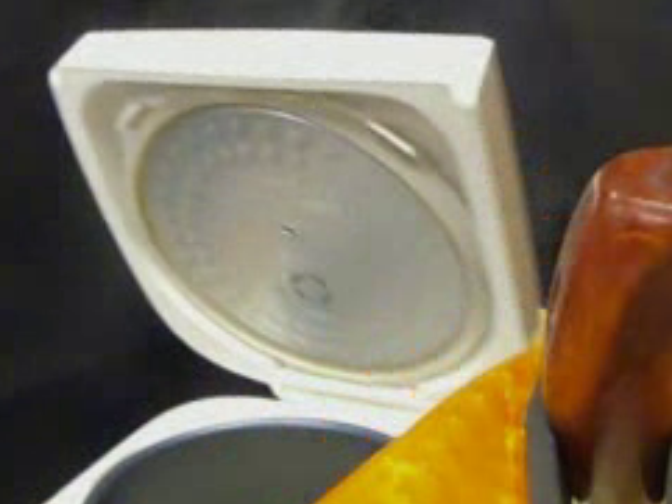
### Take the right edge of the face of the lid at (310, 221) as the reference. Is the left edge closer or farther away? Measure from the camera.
farther away

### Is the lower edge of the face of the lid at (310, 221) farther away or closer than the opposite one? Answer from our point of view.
farther away

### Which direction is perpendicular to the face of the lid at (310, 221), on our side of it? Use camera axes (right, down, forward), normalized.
[-0.52, 0.59, -0.61]

